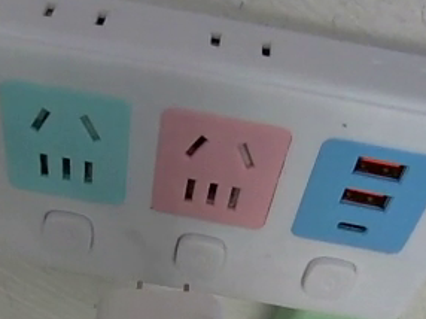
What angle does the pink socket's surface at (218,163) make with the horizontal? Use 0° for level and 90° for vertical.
2°.
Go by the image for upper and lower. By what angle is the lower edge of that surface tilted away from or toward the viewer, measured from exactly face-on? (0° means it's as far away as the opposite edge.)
29° away from the viewer.
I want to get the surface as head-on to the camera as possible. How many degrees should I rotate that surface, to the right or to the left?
Turn it 3° to the right.
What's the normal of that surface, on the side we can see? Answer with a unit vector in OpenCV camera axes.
x=-0.05, y=0.47, z=-0.88
